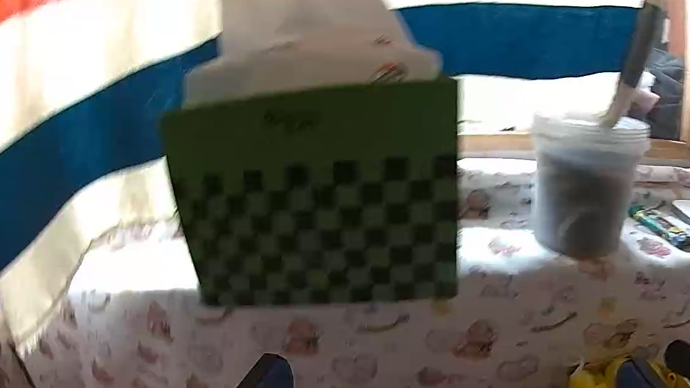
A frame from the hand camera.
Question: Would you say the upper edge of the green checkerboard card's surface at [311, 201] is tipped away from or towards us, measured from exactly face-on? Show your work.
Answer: Normal (right, down, forward): [-0.11, 0.36, -0.93]
Result: Towards us

